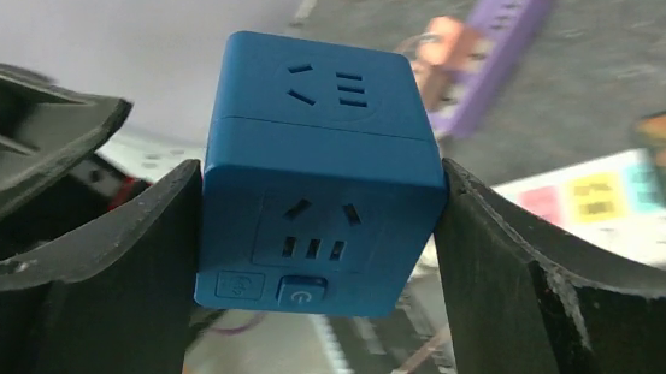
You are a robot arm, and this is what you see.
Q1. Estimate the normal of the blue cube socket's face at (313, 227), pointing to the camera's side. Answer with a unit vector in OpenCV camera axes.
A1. x=0.07, y=0.67, z=-0.74

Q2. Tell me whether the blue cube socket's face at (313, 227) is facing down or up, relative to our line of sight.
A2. down

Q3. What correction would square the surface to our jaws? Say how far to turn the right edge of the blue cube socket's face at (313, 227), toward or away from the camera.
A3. turn it toward the camera by 4 degrees

